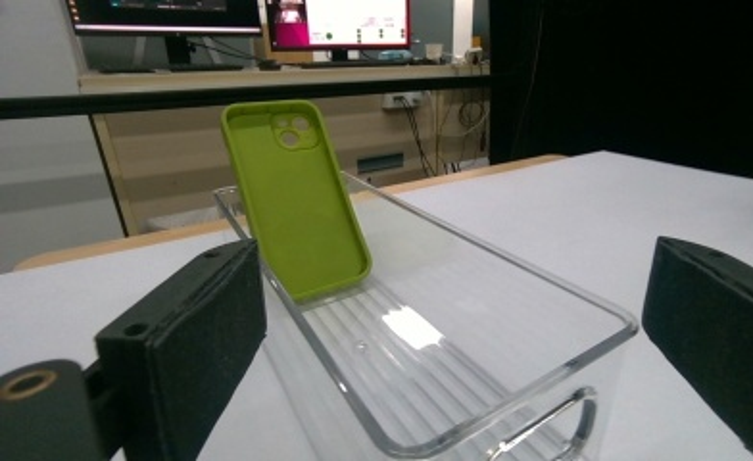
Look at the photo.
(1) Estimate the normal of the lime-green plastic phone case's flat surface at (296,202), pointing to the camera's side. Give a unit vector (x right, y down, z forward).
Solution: x=0.32, y=-0.32, z=-0.89
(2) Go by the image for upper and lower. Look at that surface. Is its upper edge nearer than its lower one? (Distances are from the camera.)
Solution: No
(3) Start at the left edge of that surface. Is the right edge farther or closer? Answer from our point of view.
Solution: Farther
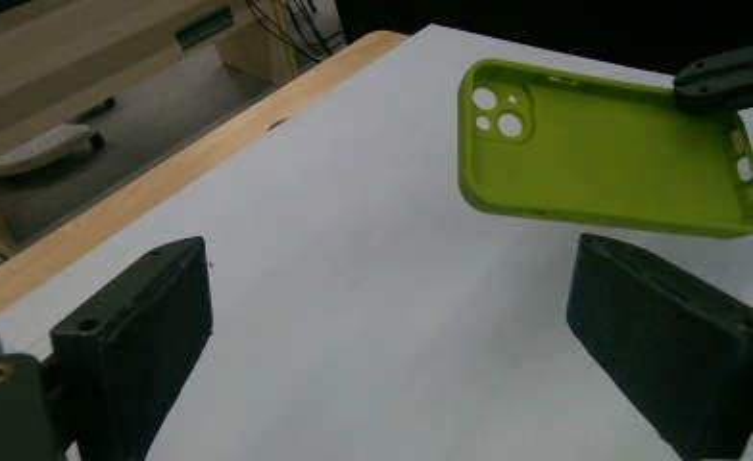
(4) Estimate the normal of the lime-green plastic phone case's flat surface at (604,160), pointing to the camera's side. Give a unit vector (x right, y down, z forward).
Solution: x=0.20, y=-0.27, z=-0.94
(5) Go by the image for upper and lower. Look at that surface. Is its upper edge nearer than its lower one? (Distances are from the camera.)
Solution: No
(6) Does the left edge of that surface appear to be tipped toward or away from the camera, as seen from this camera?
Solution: Toward
